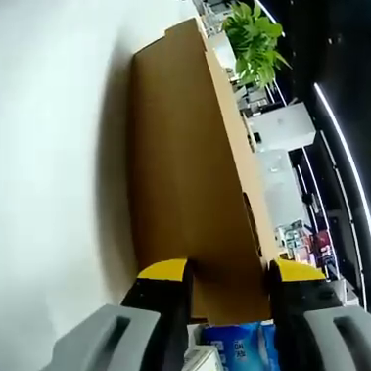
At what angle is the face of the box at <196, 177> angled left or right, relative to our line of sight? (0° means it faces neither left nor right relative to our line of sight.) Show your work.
Normal (right, down, forward): x=-0.56, y=-0.19, z=-0.81
Result: left by 32 degrees
